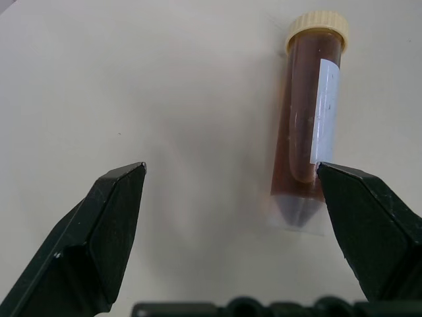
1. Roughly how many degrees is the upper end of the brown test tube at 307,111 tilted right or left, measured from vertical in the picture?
8° right.
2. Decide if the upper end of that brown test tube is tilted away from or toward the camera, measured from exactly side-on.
Away.
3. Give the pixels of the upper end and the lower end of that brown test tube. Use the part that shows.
320,11 and 295,199
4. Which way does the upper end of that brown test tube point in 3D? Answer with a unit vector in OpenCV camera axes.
x=0.20, y=-0.96, z=0.20
